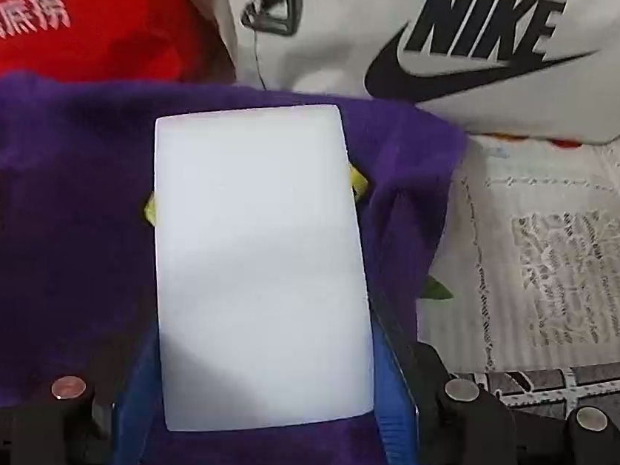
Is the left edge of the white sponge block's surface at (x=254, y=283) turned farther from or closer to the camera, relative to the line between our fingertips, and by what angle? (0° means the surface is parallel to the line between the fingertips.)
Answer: 0°.
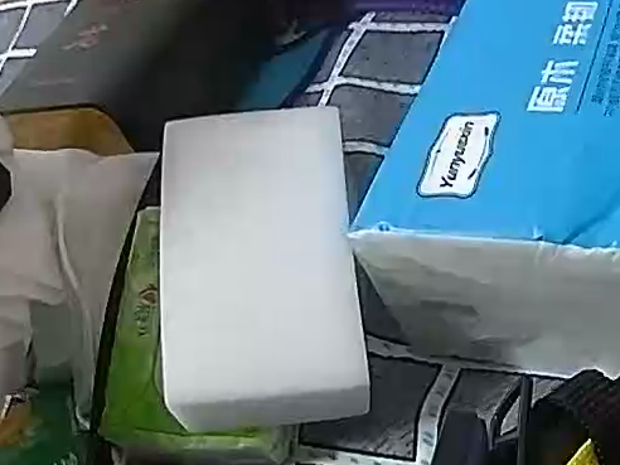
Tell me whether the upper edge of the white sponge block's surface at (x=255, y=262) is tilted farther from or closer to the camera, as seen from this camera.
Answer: Farther from the camera.
